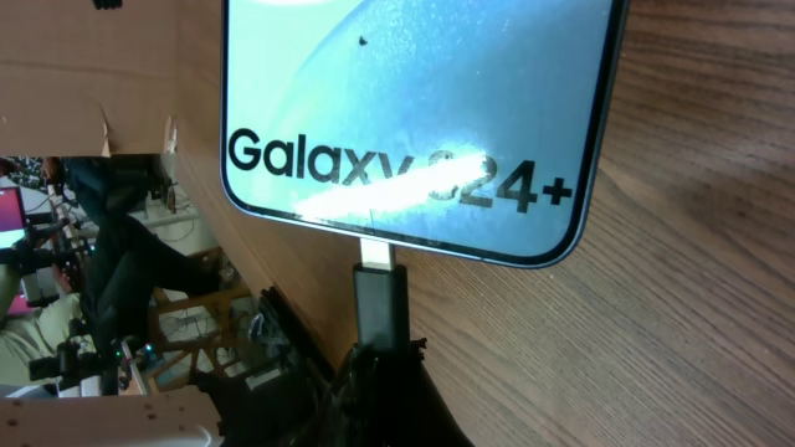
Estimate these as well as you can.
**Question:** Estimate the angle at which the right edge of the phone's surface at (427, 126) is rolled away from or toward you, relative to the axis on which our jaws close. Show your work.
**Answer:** Normal (right, down, forward): (-0.34, 0.16, -0.93)
Line between the fingertips: (1.00, 0.01, 0.00)
Result: Toward me by 20 degrees.

